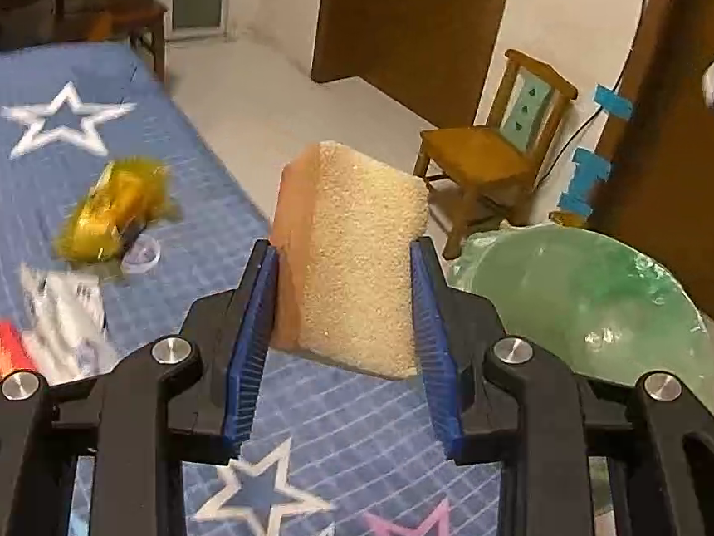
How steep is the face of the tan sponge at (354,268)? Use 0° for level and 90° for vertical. 36 degrees
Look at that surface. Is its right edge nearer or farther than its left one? farther
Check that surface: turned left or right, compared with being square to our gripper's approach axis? right
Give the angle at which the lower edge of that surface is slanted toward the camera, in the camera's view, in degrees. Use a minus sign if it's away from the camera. 9
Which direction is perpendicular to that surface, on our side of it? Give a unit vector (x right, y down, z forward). [0.38, -0.15, -0.91]
